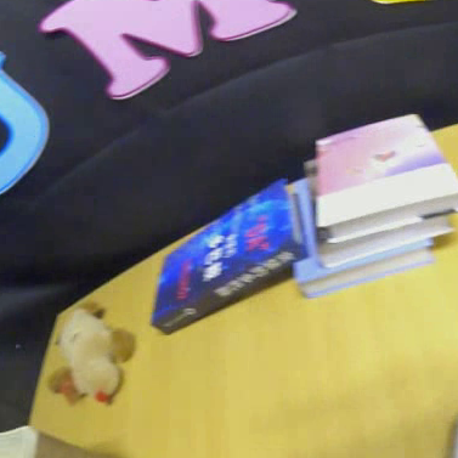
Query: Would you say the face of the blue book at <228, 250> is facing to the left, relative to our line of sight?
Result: yes
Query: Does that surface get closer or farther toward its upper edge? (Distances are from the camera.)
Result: farther
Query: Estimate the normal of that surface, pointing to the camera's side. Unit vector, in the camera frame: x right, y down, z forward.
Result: (-0.67, -0.62, -0.42)
